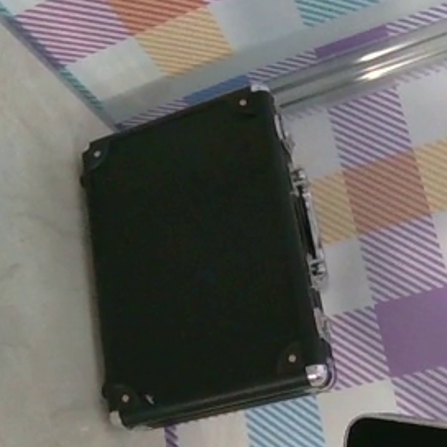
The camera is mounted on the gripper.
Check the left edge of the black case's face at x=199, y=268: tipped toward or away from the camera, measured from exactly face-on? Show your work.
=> Normal (right, down, forward): (-0.38, -0.35, -0.86)
Result: away
